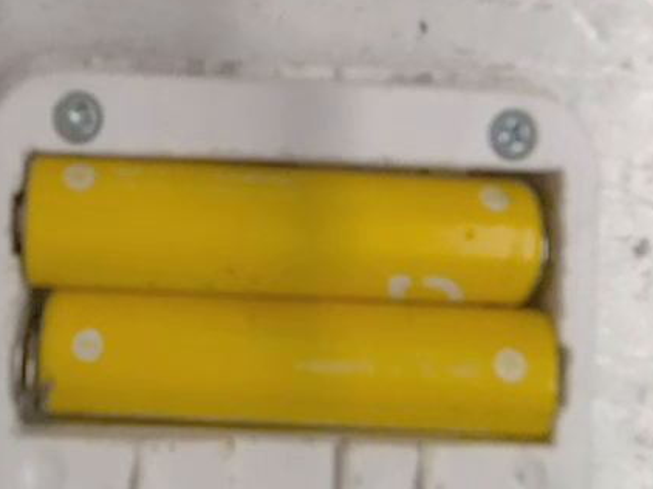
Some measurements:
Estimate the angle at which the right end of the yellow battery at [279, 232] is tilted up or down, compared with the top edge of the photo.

Down by 3 degrees.

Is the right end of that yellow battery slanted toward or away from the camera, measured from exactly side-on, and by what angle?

Away by 4 degrees.

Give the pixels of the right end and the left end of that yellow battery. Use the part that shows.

[547, 244] and [22, 221]

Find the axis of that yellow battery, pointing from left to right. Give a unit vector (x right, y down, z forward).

x=0.99, y=0.03, z=0.12

